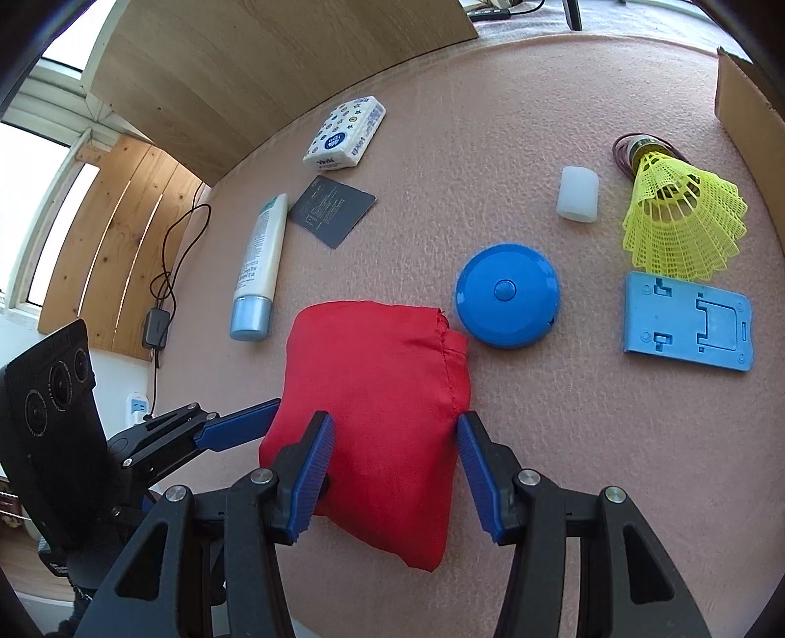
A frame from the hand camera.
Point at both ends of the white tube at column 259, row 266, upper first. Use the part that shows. column 279, row 192 and column 245, row 341
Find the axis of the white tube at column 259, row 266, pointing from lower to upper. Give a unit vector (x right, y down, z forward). x=0.02, y=-0.94, z=0.34
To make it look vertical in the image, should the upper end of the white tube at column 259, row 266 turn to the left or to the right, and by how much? Turn it 13 deg left
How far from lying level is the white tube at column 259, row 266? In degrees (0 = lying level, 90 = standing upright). 1 deg
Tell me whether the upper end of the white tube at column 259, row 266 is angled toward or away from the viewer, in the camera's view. Away
